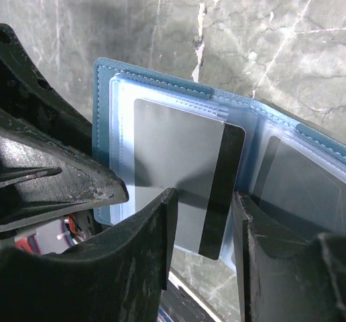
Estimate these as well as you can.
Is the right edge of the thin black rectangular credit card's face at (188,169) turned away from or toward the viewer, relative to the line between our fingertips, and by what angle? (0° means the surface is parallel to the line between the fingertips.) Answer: 16 degrees toward
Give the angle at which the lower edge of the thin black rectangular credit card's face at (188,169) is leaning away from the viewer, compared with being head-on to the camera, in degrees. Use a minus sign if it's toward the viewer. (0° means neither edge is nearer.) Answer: 30
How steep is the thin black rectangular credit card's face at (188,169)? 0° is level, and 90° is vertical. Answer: 27 degrees
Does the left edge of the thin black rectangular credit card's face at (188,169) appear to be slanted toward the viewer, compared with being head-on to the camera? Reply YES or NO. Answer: NO
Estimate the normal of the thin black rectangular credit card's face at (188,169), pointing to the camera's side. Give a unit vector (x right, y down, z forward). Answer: x=-0.41, y=0.44, z=-0.80
